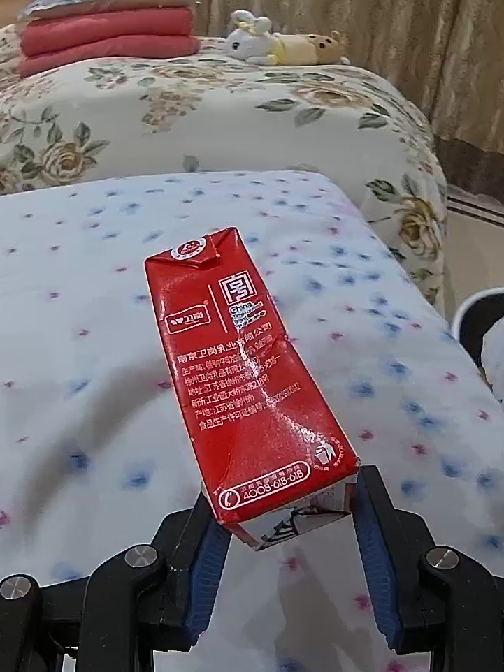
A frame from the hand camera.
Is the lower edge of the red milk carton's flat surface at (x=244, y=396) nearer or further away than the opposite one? nearer
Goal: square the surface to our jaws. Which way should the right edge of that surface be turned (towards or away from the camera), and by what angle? turn it 5 degrees away from the camera
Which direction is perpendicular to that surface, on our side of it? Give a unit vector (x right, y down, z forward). [-0.15, -0.59, -0.79]
